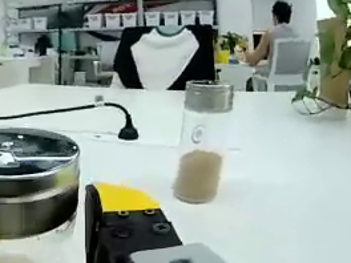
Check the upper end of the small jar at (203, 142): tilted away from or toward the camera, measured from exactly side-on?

Toward.

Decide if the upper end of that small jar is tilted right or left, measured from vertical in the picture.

Right.

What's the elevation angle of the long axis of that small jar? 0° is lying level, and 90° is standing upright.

89°.

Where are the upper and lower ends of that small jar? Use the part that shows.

(209, 81) and (191, 203)

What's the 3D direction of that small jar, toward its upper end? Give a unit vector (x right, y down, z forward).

[0.08, -0.95, -0.30]

